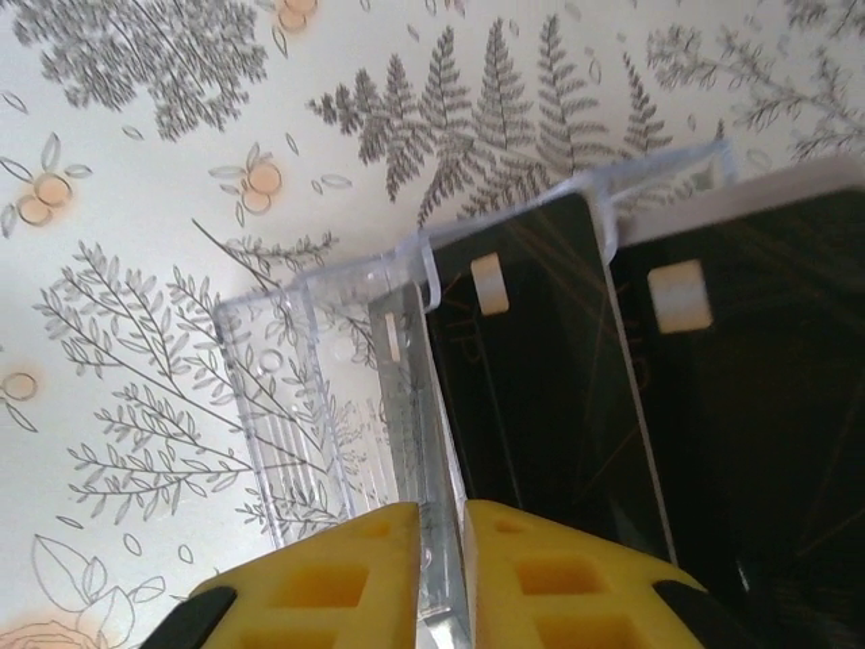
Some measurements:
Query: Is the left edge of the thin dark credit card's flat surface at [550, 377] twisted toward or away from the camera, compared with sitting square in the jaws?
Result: away from the camera
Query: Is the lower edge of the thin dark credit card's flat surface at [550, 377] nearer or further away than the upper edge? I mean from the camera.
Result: further away
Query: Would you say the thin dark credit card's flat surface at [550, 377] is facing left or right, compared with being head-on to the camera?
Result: left
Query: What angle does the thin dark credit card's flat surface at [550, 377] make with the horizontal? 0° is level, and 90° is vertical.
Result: 57°
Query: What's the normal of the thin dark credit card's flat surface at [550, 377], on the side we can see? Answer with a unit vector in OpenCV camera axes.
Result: [-0.73, 0.15, -0.67]
